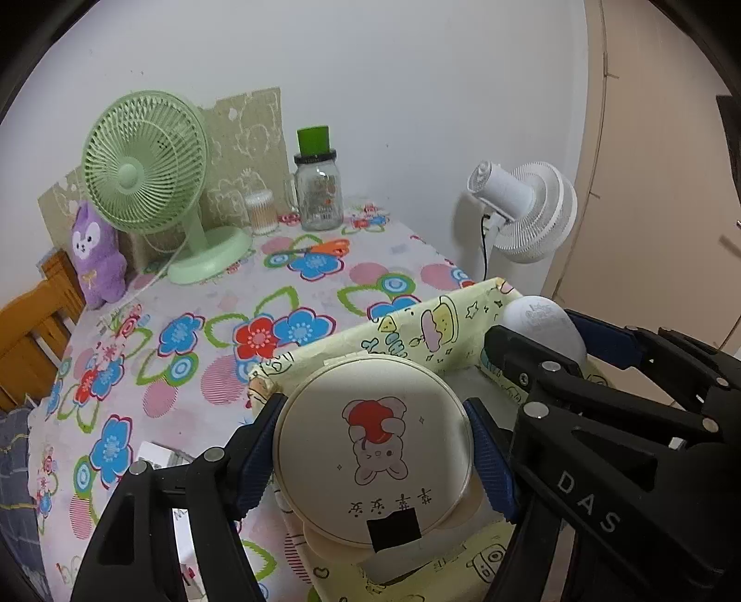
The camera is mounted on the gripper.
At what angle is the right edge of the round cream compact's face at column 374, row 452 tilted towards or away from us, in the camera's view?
away from us by 7 deg
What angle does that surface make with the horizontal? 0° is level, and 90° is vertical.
22 deg
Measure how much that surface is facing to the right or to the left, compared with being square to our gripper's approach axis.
to the right by 7 deg
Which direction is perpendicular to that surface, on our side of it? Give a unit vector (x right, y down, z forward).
[0.10, -0.50, -0.86]
